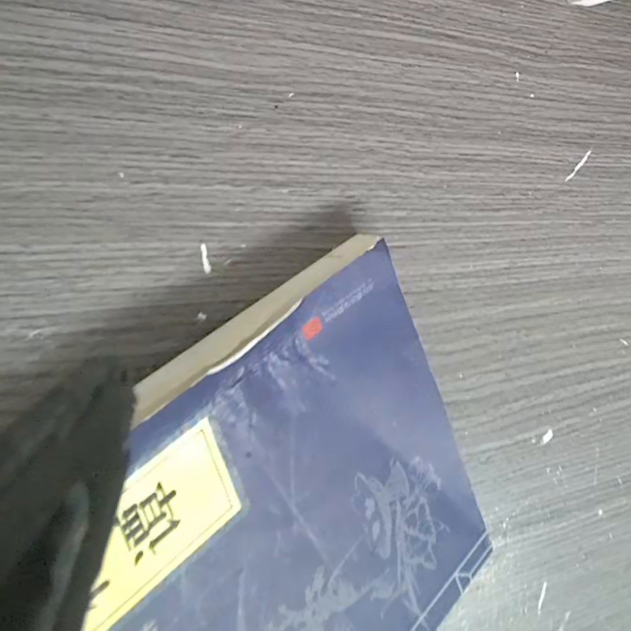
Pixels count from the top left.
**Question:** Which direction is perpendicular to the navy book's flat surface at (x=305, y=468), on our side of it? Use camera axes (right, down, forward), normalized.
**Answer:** [0.48, 0.20, -0.85]

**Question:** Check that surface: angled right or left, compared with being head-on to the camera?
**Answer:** Right.

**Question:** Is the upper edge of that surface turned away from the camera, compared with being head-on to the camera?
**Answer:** No.

